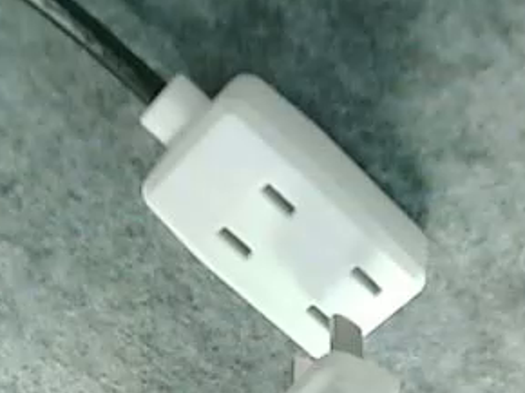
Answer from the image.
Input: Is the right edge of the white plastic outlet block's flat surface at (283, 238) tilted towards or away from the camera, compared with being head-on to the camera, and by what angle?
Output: towards the camera by 13°
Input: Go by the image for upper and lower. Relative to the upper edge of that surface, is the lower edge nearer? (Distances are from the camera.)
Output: no
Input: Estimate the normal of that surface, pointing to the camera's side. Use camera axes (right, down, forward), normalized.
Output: [-0.22, 0.37, -0.90]
